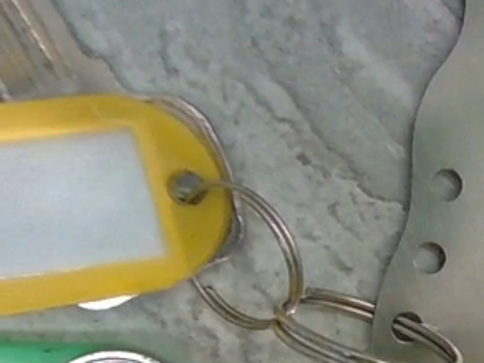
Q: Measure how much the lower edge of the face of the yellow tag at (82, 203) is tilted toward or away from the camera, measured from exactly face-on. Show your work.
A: Normal (right, down, forward): [-0.14, 0.02, -0.99]
Result: Away by 4 deg
